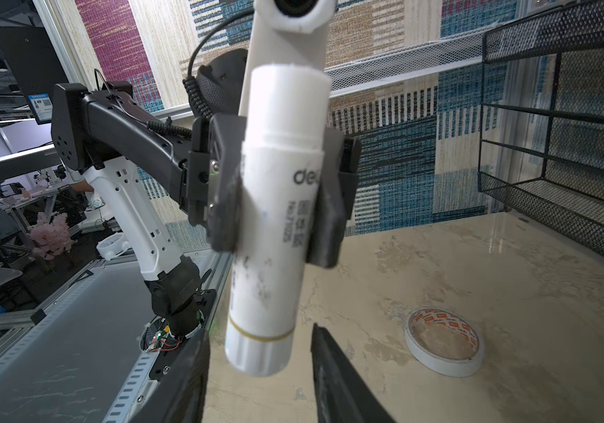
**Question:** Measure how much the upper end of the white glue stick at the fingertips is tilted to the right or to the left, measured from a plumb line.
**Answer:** 21 degrees to the right

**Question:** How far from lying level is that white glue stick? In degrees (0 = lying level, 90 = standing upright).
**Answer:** 68 degrees

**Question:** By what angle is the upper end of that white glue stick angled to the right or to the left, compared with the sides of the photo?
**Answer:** 8 degrees to the right

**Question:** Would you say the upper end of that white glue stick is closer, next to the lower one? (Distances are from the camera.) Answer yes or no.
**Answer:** Yes

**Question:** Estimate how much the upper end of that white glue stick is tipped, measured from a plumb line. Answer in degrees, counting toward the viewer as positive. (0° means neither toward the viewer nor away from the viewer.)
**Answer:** -8

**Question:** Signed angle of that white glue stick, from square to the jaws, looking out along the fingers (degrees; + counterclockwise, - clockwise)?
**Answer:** -8

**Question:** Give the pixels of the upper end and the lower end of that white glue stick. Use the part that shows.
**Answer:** 297,65 and 253,375

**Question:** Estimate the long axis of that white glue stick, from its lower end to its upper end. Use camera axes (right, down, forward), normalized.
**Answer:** x=0.17, y=-0.96, z=-0.21

